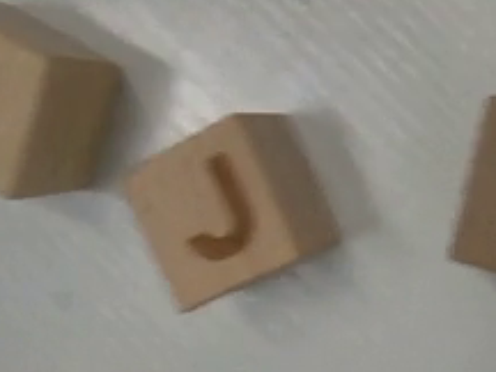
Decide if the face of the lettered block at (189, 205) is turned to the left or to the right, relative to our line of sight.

to the left

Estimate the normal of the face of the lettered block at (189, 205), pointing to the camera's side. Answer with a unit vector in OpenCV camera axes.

[-0.35, 0.06, -0.93]

